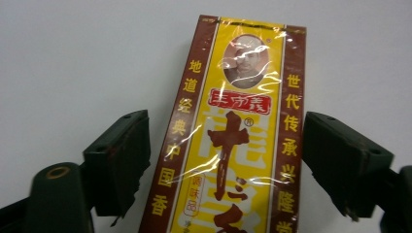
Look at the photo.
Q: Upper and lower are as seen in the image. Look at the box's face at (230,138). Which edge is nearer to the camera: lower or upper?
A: Lower
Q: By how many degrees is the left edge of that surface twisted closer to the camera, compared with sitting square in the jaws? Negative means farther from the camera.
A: -1
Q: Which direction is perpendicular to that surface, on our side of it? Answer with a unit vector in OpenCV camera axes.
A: (-0.03, -0.37, -0.93)
